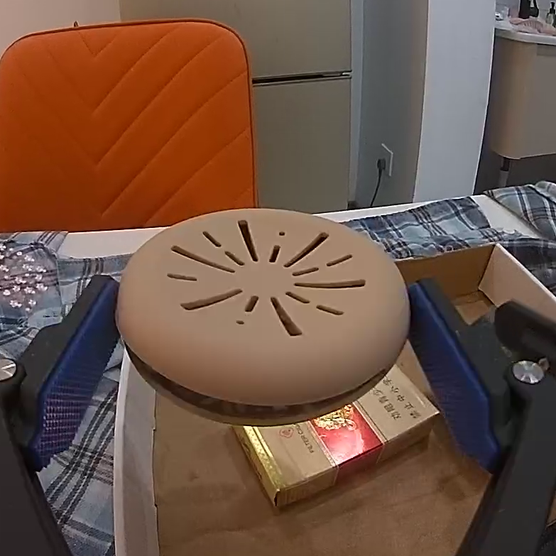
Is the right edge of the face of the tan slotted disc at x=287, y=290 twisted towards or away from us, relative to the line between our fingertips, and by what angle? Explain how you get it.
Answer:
Normal (right, down, forward): [0.06, -0.79, -0.62]
Line between the fingertips: [1.00, 0.00, 0.05]
Result: Away by 2°.
